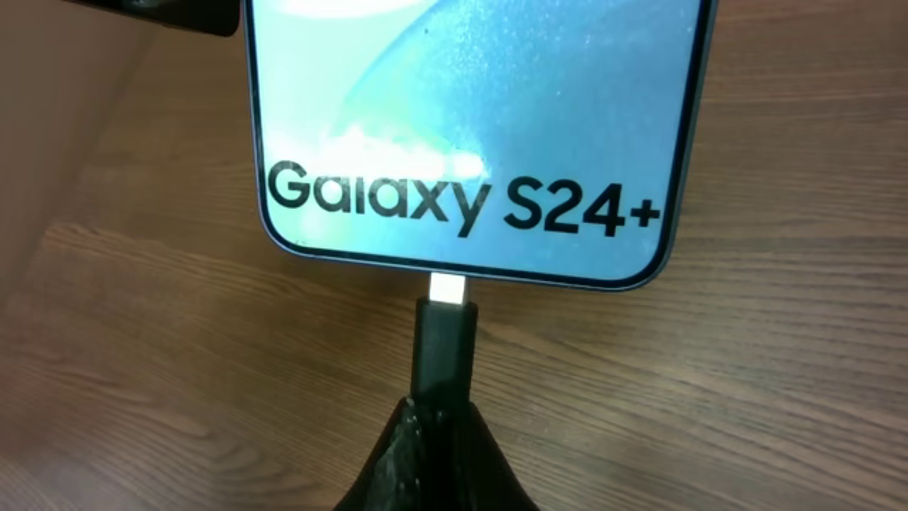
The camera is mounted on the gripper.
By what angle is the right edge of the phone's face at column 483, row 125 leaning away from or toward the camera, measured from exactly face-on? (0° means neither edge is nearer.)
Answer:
toward the camera by 6°
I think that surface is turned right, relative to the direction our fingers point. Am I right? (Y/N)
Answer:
N
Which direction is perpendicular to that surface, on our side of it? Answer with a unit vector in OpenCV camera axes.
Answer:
[-0.17, 0.25, -0.95]
